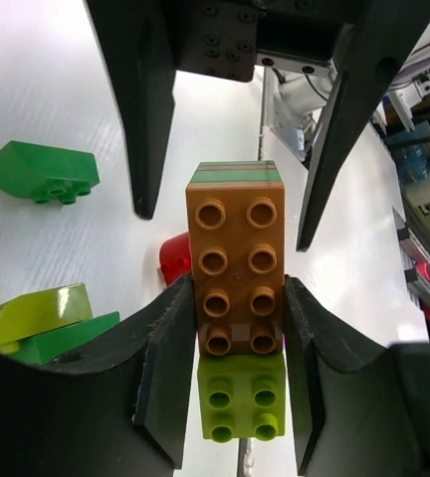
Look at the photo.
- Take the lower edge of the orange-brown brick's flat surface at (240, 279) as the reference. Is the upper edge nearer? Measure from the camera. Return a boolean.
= True
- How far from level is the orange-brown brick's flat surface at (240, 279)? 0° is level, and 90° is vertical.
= 64°
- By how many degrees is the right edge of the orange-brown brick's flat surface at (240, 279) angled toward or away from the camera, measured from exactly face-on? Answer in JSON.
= {"direction": "none", "degrees": 0}
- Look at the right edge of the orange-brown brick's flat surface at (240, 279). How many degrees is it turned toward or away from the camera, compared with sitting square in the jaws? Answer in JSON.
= {"direction": "away", "degrees": 2}
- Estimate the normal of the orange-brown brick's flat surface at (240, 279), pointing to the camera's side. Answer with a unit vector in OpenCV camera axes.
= [-0.07, 0.33, -0.94]
